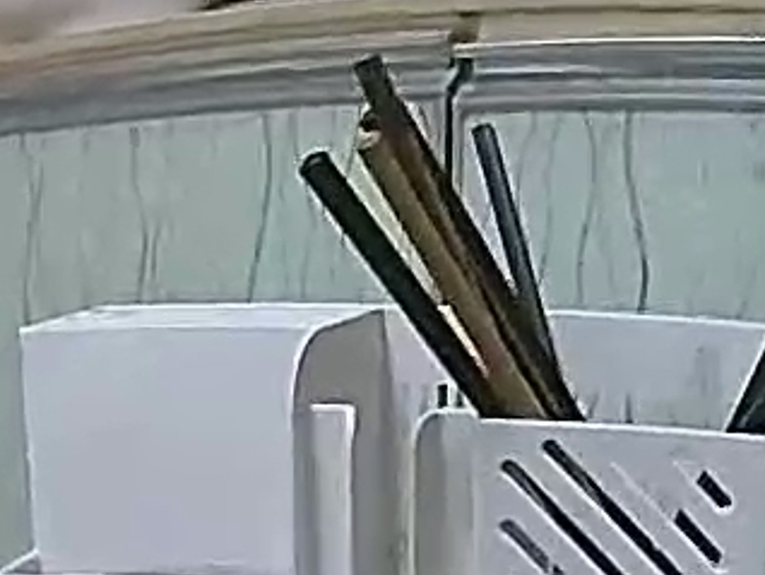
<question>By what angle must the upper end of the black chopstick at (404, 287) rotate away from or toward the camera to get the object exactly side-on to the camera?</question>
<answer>Turn it 18° away from the camera</answer>
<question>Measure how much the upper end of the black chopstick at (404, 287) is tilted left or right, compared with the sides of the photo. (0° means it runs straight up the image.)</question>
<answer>36° left</answer>
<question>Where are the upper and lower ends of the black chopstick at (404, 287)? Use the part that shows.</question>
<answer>(307, 156) and (500, 419)</answer>
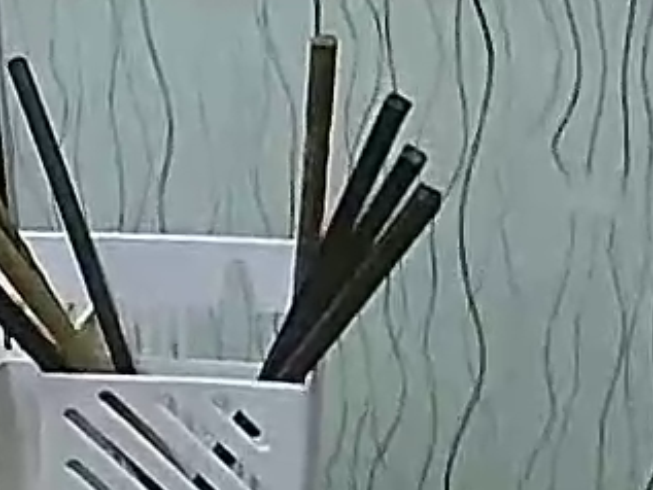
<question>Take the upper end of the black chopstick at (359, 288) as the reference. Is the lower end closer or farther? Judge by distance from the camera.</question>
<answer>Farther</answer>
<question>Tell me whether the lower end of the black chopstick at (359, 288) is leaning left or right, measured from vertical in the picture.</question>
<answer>Left</answer>
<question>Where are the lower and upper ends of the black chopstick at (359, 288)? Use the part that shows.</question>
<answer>(280, 389) and (437, 186)</answer>
